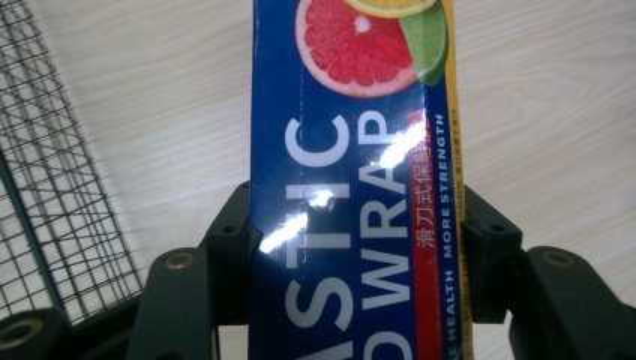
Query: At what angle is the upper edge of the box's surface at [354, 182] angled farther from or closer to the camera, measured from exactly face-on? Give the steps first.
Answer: Normal (right, down, forward): x=0.00, y=-0.14, z=-0.99
Result: farther from the camera by 8 degrees
